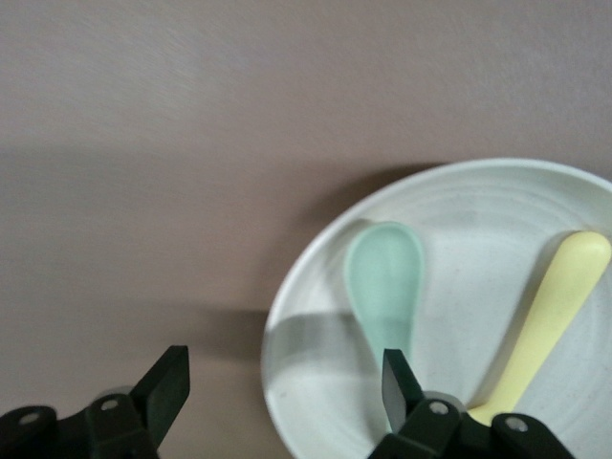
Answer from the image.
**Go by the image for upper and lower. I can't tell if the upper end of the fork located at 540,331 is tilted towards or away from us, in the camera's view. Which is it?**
Towards

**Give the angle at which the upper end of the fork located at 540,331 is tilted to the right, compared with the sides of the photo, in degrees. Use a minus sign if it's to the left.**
30

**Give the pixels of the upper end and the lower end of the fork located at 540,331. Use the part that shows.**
596,233 and 486,427

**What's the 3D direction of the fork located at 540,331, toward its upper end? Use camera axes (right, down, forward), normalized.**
x=0.30, y=-0.92, z=-0.26

